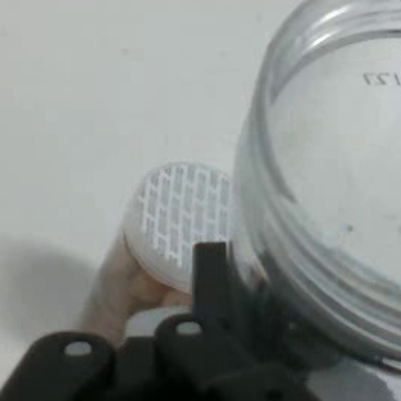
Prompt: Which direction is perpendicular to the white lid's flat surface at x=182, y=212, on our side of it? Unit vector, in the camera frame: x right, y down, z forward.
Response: [0.35, -0.57, -0.75]

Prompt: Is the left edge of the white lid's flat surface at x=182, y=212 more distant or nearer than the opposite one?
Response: nearer

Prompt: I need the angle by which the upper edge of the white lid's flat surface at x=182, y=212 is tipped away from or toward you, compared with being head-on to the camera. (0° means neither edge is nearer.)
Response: away from me by 36°

